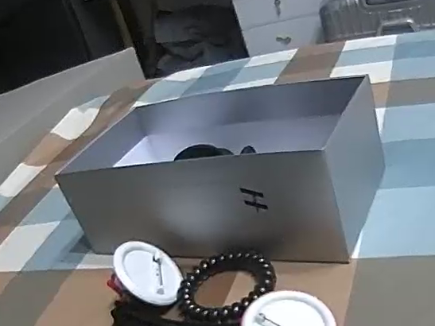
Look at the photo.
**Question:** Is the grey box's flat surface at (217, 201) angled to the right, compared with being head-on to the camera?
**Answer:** no

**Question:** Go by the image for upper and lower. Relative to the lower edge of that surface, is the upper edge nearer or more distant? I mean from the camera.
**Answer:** nearer

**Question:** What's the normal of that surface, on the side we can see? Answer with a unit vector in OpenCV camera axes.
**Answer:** (-0.44, 0.50, -0.74)

